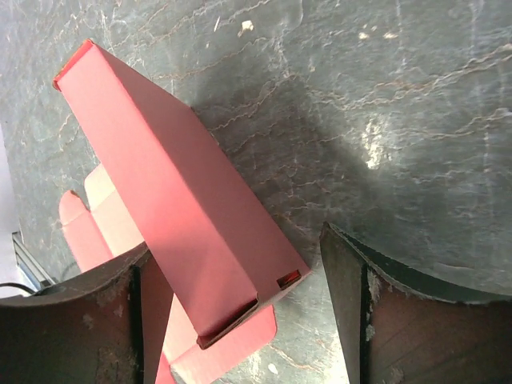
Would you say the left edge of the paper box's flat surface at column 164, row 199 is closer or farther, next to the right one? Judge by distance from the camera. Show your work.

Normal (right, down, forward): [-0.25, -0.15, -0.96]
Result: farther

